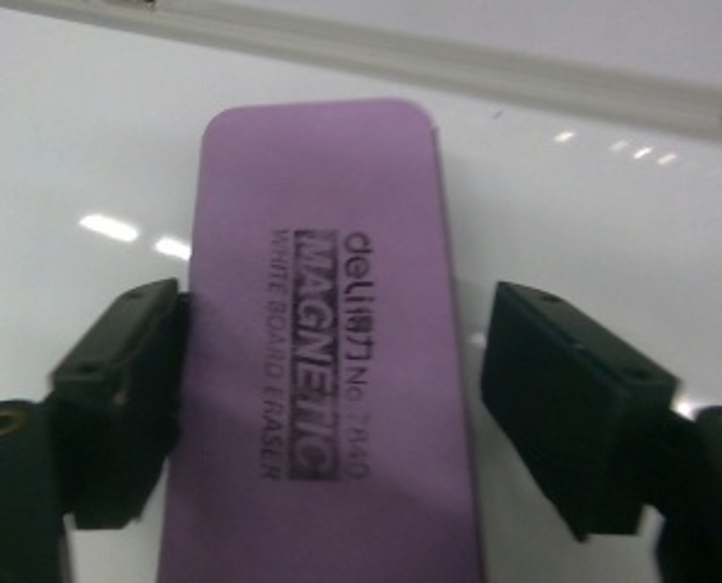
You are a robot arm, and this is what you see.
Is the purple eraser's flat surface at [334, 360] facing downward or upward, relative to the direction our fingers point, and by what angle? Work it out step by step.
Normal (right, down, forward): x=0.01, y=-0.32, z=-0.95
Fingers: x=-0.15, y=-0.31, z=0.94
Result: 37 degrees upward

